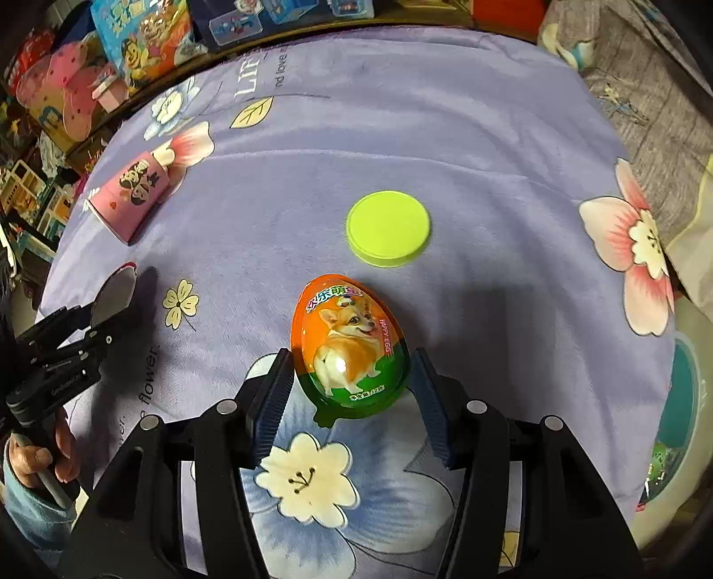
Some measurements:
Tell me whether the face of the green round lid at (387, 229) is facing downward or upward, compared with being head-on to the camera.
Up.
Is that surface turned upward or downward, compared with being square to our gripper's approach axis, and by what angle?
Up by 35 degrees.
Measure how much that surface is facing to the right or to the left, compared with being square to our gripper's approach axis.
Left by 12 degrees.
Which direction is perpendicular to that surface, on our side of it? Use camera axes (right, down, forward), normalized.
x=-0.15, y=-0.33, z=-0.93
